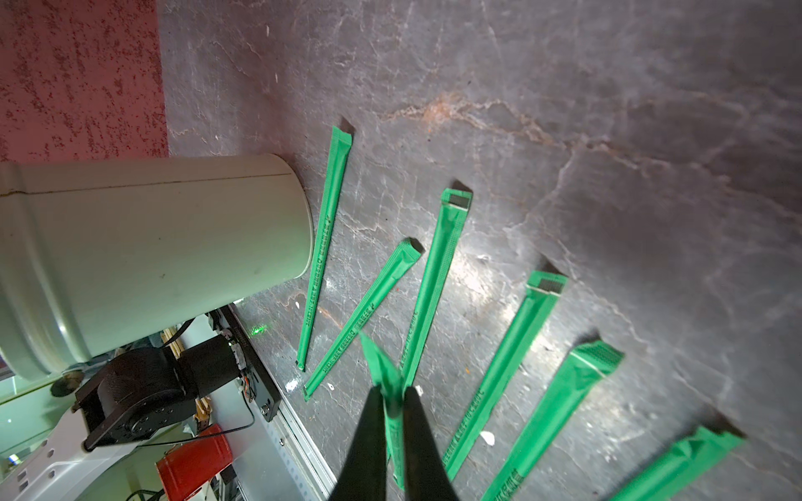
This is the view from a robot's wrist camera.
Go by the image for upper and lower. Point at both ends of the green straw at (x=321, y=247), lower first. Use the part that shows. (x=299, y=370) and (x=342, y=129)
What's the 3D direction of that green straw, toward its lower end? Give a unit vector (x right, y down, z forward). (-0.30, 0.79, 0.53)
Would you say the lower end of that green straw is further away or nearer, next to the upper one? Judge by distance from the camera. further away
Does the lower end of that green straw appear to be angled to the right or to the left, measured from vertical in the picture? to the left
